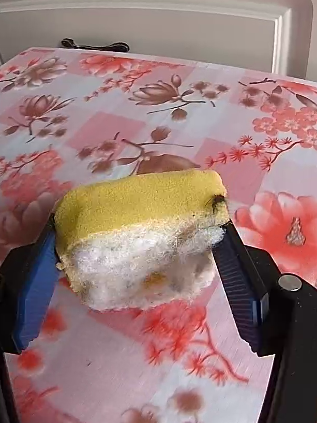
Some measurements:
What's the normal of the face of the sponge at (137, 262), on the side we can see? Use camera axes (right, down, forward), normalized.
(0.17, 0.68, -0.72)
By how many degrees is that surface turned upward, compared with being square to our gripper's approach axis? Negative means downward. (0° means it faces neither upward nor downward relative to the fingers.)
-16
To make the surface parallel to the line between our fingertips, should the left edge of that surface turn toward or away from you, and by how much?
Turn it 7 degrees away from me
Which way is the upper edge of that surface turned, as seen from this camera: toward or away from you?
Toward
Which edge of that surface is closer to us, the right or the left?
Left
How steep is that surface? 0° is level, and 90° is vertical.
82 degrees
